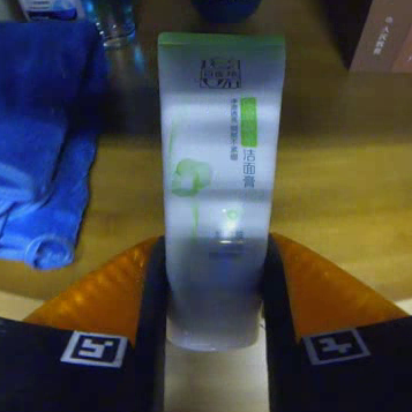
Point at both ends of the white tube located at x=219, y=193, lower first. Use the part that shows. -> x=206, y=350 and x=230, y=33
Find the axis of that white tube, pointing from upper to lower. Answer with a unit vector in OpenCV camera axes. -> [-0.05, 0.93, 0.37]
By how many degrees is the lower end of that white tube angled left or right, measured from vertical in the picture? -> 4 degrees left
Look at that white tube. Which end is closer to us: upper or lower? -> The upper end
